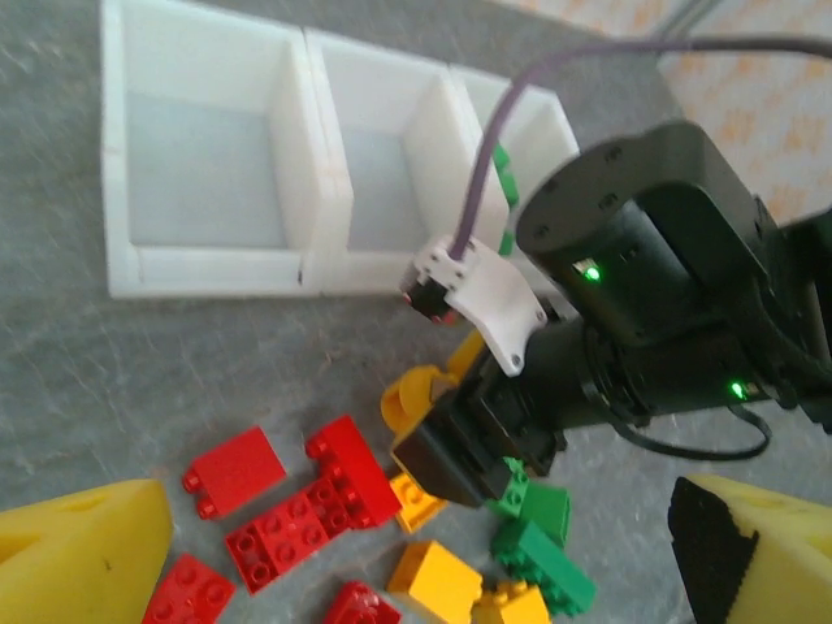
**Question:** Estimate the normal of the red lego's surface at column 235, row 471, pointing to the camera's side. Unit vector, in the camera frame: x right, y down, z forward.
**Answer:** (0.45, -0.42, -0.79)

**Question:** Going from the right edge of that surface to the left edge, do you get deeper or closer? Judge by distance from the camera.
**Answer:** Closer

